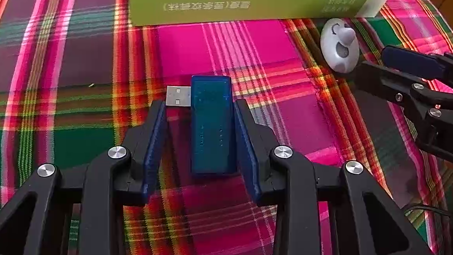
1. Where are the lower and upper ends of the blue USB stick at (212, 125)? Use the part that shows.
(213, 174) and (211, 75)
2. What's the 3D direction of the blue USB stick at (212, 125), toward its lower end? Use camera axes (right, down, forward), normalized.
(0.05, 0.98, -0.20)
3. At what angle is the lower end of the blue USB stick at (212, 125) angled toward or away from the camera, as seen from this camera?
toward by 13°
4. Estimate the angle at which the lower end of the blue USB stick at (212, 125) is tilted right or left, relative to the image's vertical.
right by 1°
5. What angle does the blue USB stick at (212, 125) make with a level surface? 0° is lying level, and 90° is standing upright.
7°
